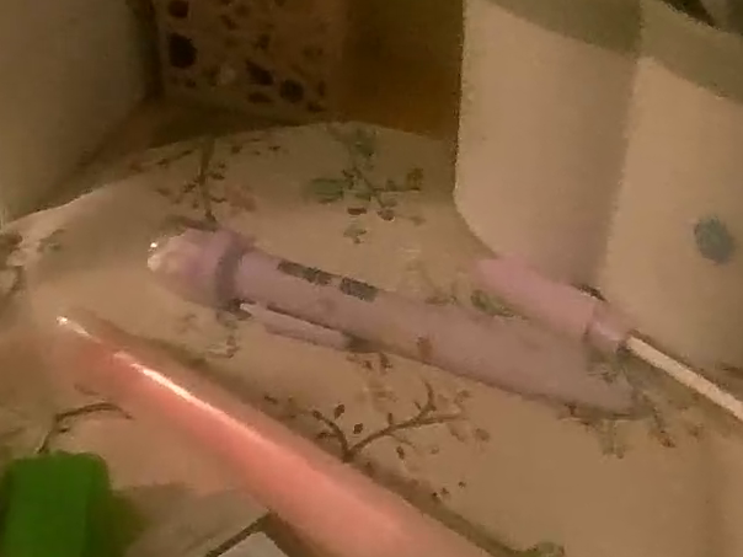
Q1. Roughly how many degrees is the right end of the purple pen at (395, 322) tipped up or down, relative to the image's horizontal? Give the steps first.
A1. Ends: right (635, 397); left (148, 259)
Result: 16° down

